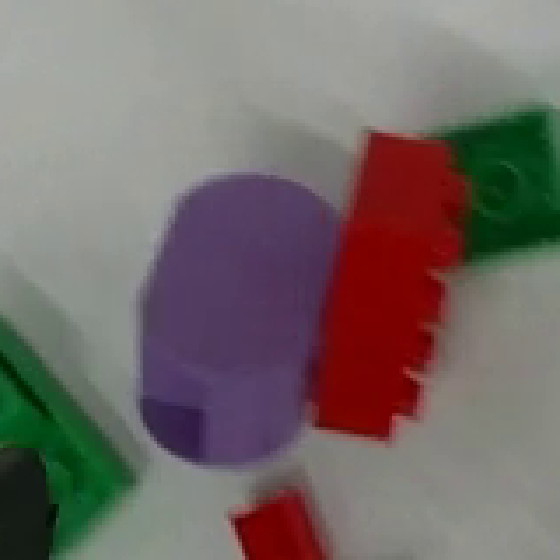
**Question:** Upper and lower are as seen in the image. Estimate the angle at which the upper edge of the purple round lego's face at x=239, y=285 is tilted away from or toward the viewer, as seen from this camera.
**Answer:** Away from the viewer by 42 degrees

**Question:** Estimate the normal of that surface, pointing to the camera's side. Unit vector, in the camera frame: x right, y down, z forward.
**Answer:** x=0.04, y=-0.67, z=-0.74

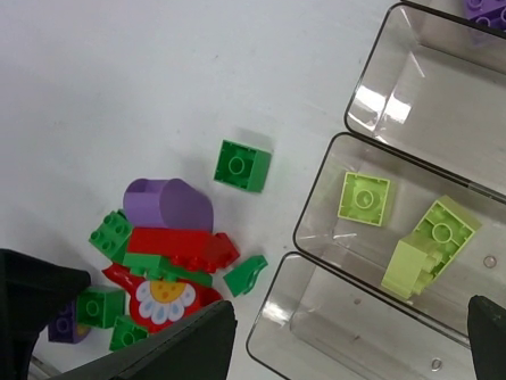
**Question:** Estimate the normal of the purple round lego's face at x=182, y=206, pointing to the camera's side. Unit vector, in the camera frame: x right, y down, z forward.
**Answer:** x=0.86, y=-0.06, z=-0.50

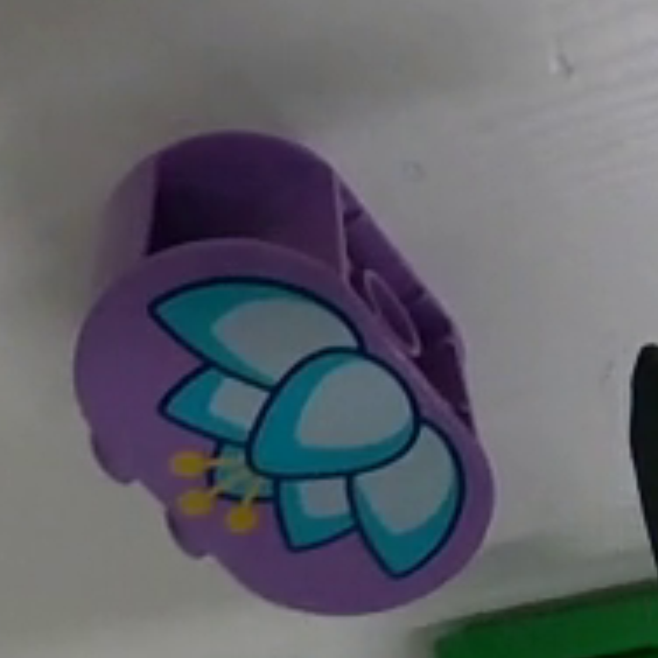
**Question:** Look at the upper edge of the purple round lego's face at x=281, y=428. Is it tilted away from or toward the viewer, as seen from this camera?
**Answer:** Toward the viewer

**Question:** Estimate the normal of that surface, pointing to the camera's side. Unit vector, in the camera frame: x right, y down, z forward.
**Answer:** x=0.02, y=0.54, z=-0.84

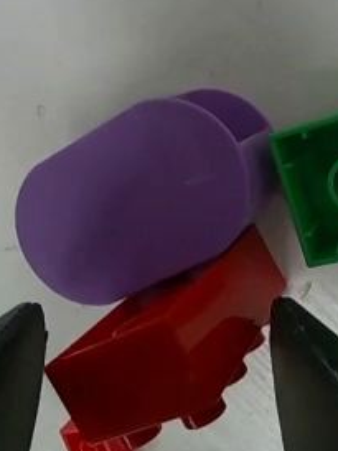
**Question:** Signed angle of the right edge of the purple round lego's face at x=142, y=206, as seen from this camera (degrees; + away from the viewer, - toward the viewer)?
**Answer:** -25

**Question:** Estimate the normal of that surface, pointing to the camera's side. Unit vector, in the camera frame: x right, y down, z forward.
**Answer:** x=-0.39, y=0.13, z=-0.91

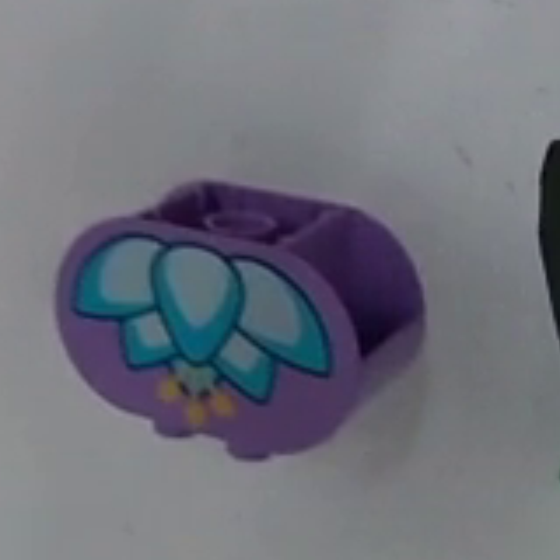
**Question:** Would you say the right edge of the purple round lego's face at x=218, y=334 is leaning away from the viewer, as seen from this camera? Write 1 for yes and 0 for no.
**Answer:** 0

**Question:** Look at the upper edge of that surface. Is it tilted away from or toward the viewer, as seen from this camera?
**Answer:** Toward the viewer

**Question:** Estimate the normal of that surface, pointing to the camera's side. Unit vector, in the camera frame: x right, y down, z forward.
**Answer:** x=-0.46, y=0.30, z=-0.84

